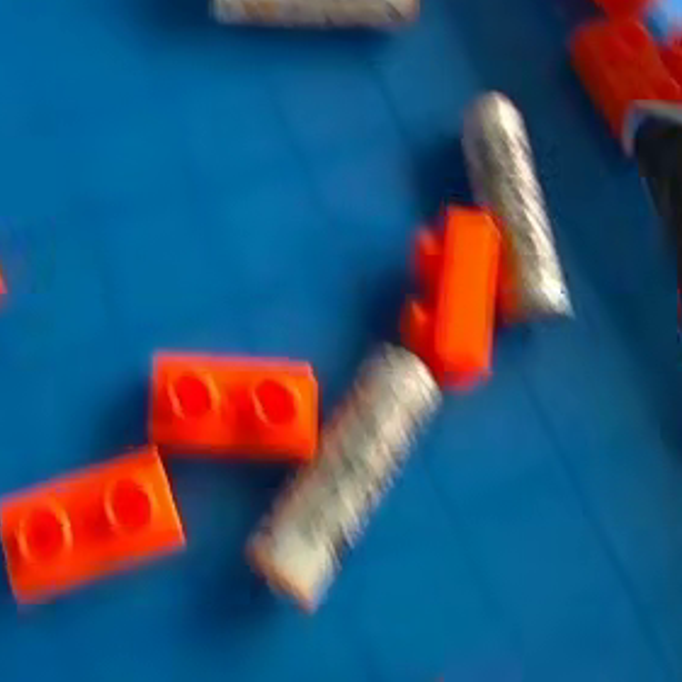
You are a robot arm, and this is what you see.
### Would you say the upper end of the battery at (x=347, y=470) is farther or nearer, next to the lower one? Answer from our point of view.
farther

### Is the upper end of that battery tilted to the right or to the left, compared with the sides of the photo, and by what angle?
to the right by 32°

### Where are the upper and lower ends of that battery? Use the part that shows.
(x=416, y=358) and (x=274, y=588)

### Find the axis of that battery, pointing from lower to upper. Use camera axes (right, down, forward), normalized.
[0.54, -0.78, 0.32]

